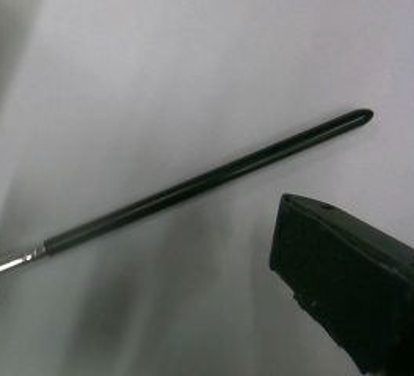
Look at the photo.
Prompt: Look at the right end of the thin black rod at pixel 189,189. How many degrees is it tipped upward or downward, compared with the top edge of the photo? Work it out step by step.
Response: Ends: right 372,112; left 45,249
Result: Up by 23°.

